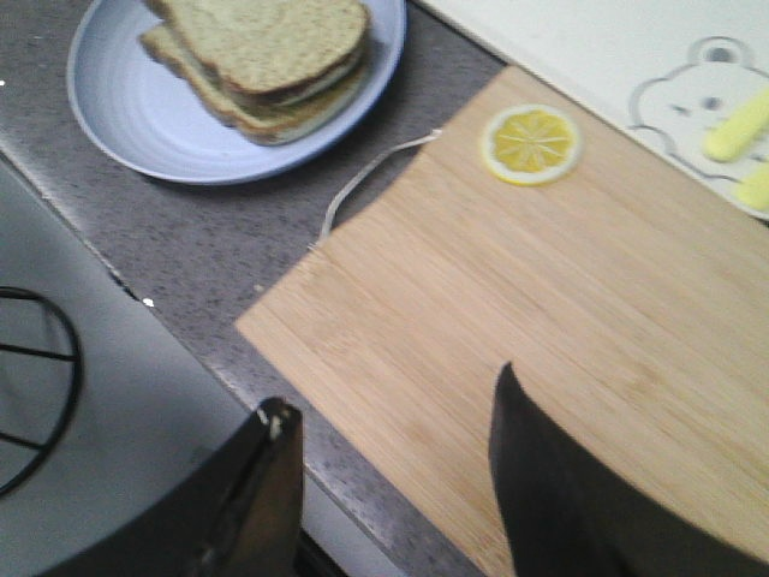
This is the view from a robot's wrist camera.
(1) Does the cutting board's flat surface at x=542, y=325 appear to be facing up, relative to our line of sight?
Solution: yes
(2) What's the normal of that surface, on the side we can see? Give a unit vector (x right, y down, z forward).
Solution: (-0.08, -0.33, -0.94)
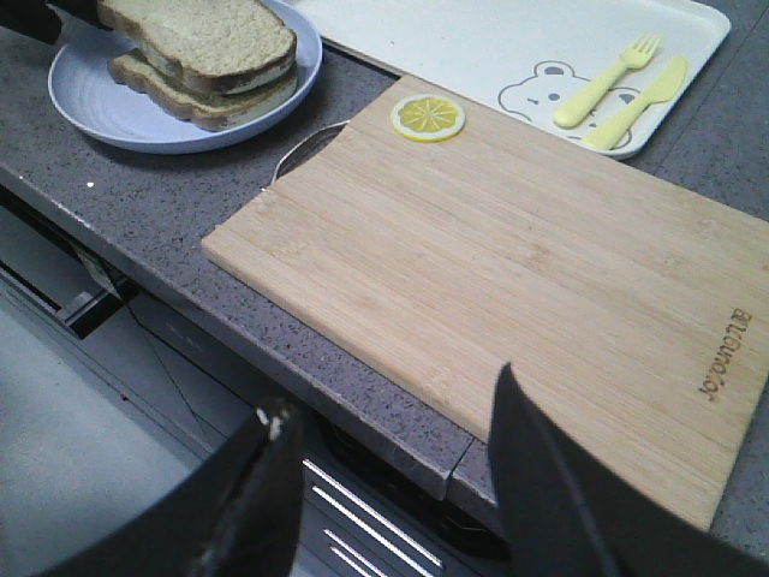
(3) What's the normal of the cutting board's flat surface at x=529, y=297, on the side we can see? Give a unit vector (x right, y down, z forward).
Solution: (-0.01, -0.59, -0.81)
